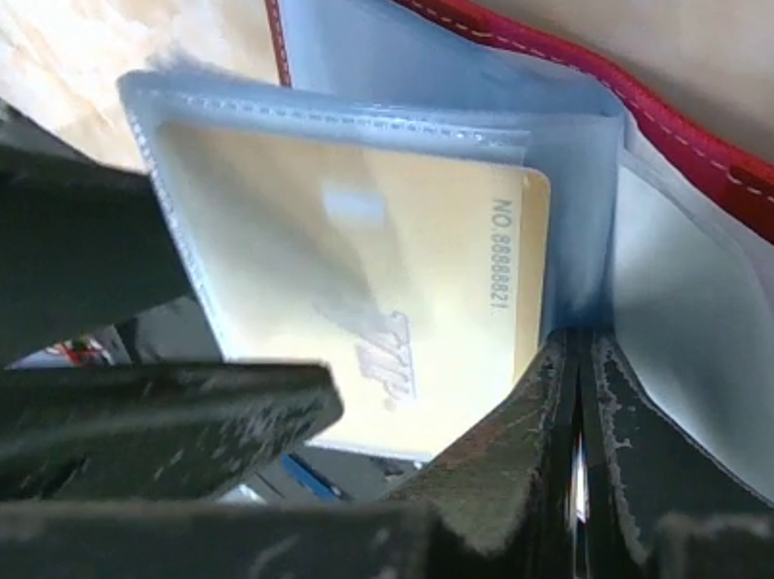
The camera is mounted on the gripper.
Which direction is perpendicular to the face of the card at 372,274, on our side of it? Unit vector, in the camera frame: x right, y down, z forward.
[-0.23, 0.72, -0.65]
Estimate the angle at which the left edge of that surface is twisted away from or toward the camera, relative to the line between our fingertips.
Away from the camera by 3°
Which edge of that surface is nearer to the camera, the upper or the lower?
The upper edge
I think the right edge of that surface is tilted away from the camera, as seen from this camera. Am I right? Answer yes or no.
No
